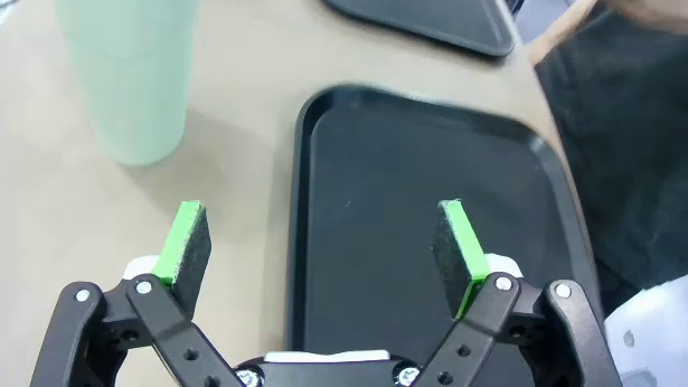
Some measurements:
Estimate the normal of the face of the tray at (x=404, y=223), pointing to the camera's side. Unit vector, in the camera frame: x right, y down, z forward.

(0.29, -0.46, -0.84)

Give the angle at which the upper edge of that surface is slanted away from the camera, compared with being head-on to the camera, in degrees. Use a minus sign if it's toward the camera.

26

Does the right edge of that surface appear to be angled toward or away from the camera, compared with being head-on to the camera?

away from the camera

